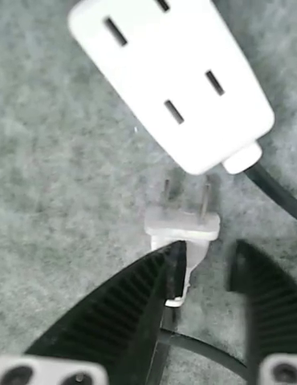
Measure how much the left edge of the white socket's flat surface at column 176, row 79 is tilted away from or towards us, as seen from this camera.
4 degrees away
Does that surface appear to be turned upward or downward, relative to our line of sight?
Down
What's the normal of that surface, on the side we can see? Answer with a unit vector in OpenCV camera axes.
(-0.14, 0.44, -0.89)
